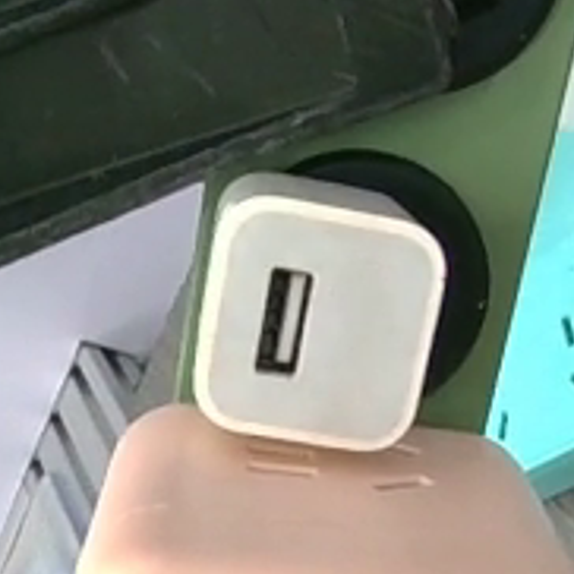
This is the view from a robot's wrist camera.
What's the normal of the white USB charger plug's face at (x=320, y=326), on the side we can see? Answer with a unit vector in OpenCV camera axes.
x=-0.01, y=0.23, z=-0.97
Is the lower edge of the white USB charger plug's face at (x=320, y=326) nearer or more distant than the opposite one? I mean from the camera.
More distant.
